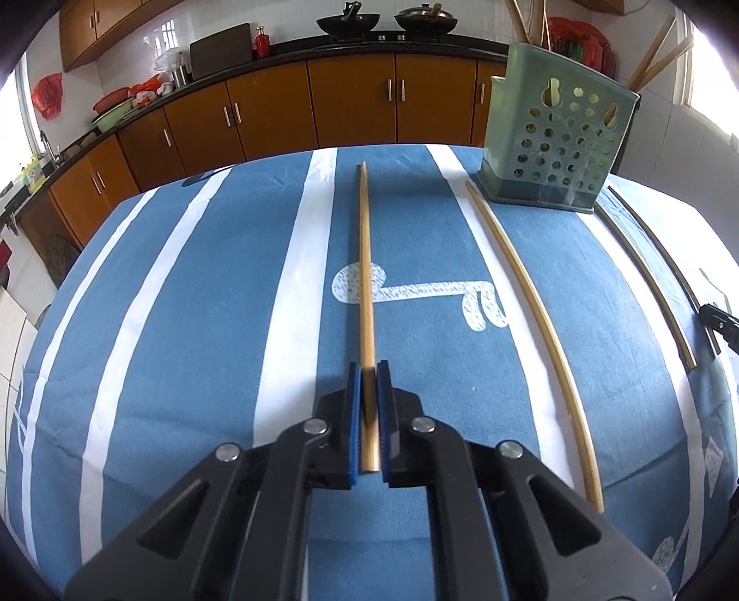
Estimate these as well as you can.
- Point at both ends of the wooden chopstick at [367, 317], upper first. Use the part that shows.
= [363, 161] and [371, 472]
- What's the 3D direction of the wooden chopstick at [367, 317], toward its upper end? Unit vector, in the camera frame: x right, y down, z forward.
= x=-0.03, y=-0.77, z=0.64
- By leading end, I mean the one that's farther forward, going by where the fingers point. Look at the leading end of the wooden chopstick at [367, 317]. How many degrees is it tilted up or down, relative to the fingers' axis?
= 35 degrees up
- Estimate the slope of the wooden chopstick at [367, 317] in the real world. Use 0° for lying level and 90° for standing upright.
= 1 degree
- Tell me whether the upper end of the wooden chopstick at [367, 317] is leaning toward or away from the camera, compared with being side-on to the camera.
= away from the camera
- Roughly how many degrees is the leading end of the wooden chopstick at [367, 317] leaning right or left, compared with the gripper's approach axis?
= 2 degrees left
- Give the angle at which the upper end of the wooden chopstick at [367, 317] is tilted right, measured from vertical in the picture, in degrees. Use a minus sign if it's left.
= -2
